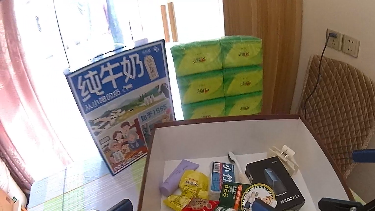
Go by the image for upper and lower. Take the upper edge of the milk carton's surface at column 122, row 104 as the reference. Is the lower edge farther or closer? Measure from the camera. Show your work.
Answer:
Normal (right, down, forward): (0.65, 0.31, -0.70)
Result: farther
